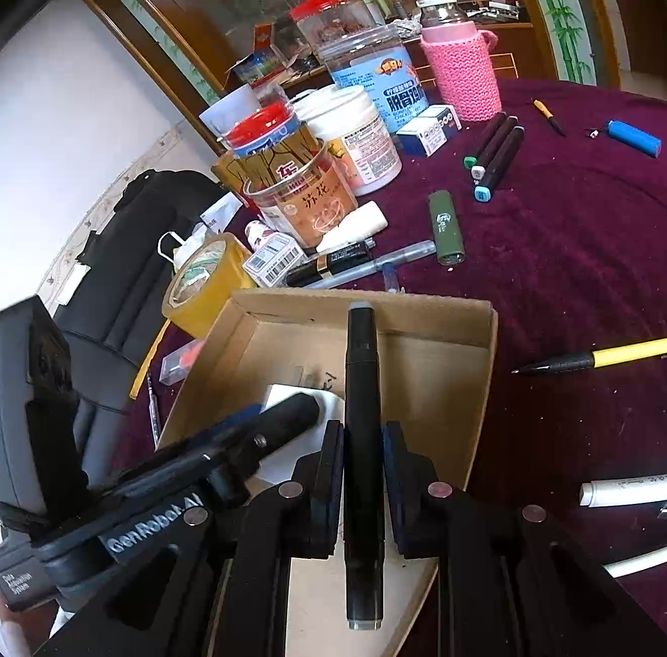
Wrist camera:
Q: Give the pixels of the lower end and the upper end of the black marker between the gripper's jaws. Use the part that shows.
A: (364, 630) and (361, 303)
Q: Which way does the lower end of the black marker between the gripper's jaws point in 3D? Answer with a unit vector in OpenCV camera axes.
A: [-0.04, 0.79, -0.61]
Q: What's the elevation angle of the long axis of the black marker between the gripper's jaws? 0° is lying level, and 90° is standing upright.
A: 3°
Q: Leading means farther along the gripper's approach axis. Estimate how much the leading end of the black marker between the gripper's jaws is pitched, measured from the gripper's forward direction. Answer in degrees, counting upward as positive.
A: 41
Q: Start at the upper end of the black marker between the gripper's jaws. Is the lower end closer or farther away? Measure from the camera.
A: closer
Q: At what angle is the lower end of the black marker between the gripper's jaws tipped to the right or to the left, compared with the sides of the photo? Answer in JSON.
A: {"direction": "right", "degrees": 1}
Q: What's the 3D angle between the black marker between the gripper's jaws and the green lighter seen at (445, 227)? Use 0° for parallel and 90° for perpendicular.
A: 9°
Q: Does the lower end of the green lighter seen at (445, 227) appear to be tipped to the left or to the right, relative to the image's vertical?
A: right
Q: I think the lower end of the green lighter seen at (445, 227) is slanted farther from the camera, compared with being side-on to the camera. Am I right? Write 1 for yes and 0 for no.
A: 0
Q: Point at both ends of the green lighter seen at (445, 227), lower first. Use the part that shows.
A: (451, 265) and (438, 190)
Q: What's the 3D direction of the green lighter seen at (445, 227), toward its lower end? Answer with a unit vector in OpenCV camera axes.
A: [-0.11, 0.86, -0.49]
